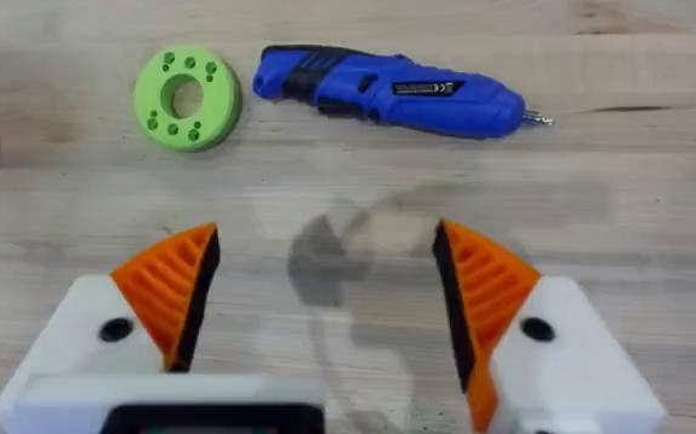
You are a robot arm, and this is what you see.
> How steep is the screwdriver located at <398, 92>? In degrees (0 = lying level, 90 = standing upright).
2°
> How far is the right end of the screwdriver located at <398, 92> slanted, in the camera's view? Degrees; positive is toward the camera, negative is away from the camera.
4
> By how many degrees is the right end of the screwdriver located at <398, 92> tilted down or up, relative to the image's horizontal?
11° down
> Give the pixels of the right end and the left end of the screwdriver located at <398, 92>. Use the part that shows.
<552, 123> and <255, 64>
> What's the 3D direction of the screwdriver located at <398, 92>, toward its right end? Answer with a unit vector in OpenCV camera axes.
[0.96, 0.25, -0.10]
